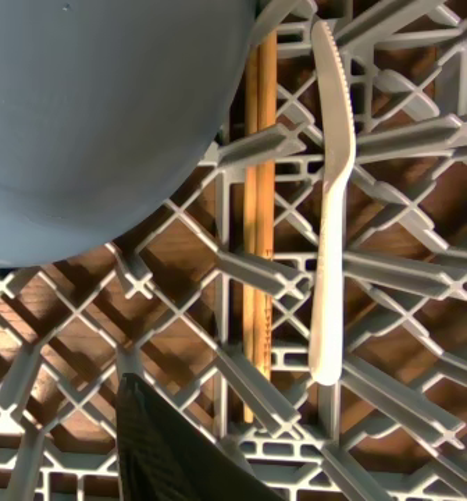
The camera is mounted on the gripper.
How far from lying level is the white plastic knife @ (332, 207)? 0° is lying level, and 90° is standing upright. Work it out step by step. Ends: lower (324, 385); upper (339, 17)
Axis, upper to lower (right, down, forward): (-0.02, 0.99, 0.10)
Up: (0.24, 0.09, -0.97)
Result: 1 degree
